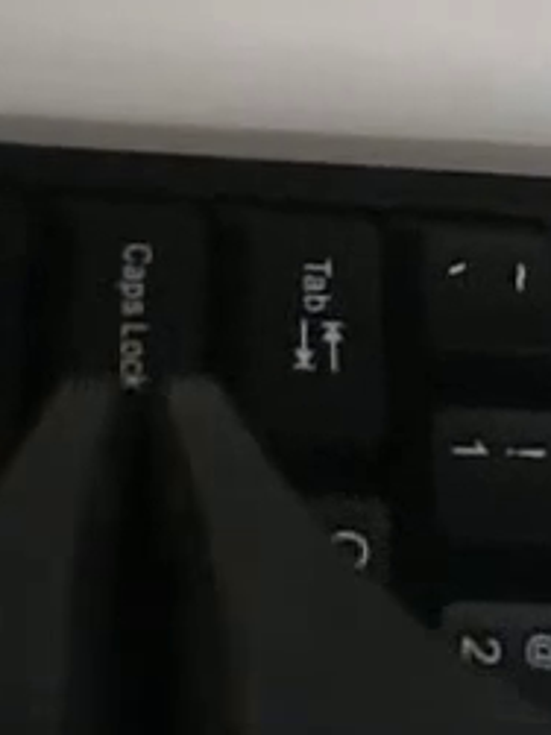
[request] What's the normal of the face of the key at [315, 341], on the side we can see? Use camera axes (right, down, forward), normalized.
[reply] [0.24, -0.18, -0.95]
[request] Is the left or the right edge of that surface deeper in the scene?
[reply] right
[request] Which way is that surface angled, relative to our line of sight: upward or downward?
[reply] up
